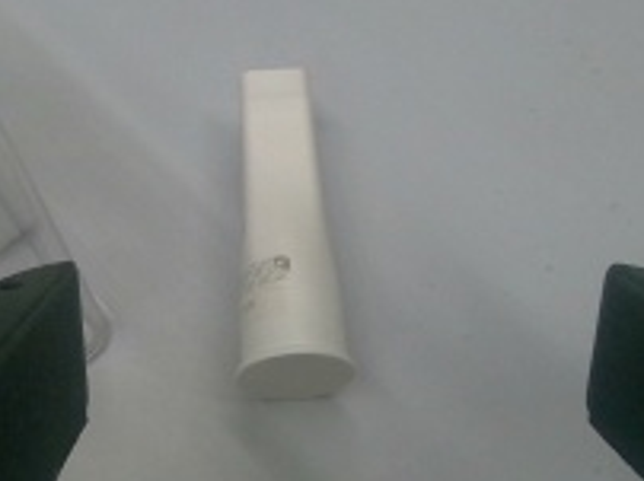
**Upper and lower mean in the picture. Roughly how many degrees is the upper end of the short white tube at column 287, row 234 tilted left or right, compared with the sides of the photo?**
Left by 5 degrees.

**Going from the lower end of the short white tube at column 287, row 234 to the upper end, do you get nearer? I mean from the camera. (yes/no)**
No.

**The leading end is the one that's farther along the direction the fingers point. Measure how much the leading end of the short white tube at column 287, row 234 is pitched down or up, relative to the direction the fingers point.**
Up by 39 degrees.

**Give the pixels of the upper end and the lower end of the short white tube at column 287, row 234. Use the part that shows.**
column 274, row 69 and column 300, row 398

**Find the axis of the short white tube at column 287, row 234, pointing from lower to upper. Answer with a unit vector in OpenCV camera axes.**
(-0.09, -0.82, 0.56)

